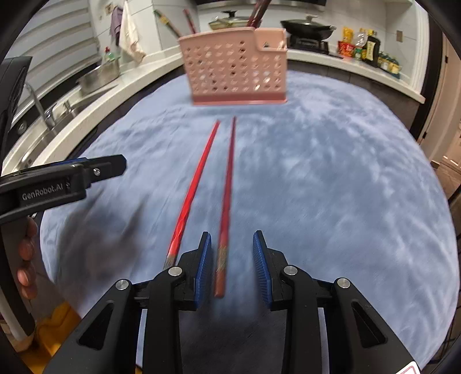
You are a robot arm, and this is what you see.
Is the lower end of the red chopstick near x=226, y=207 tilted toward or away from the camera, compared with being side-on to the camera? Toward
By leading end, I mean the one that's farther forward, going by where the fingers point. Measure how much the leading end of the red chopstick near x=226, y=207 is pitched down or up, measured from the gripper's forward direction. 38° up
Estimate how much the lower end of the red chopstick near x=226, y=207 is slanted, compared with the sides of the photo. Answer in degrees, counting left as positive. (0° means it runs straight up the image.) 5
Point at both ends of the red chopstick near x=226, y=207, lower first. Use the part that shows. x=218, y=297 and x=234, y=116
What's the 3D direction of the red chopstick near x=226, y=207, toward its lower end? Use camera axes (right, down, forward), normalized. [-0.06, 0.77, -0.63]
